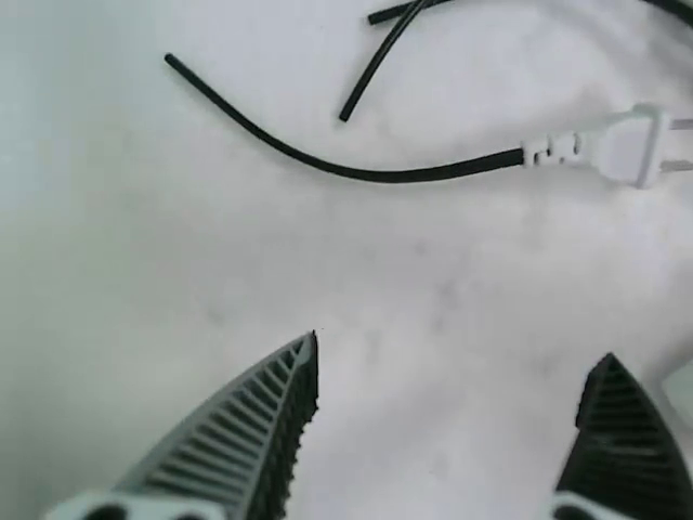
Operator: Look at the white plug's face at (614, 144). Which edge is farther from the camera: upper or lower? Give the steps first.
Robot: Normal (right, down, forward): (-0.01, 0.34, -0.94)
Result: Lower.
